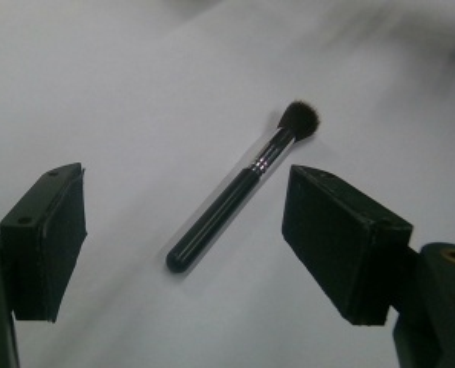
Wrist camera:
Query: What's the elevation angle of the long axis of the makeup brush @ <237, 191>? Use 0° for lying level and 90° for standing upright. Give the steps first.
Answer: Ends: upper <310, 107>; lower <169, 269>
Axis, lower to upper (right, down, forward): (0.52, -0.58, 0.62)
Up: (0.35, -0.54, -0.77)
Result: 1°.
